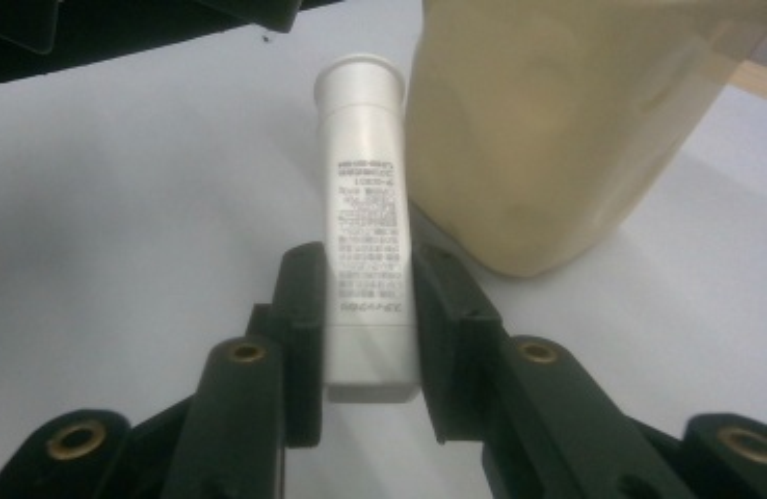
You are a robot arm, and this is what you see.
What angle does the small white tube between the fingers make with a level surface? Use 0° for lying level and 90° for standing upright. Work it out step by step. Ends: lower (x=371, y=402); upper (x=356, y=55)
Axis, upper to lower (right, down, forward): [0.06, 0.91, -0.40]
Up: [0.09, -0.65, -0.76]
Result: 16°.
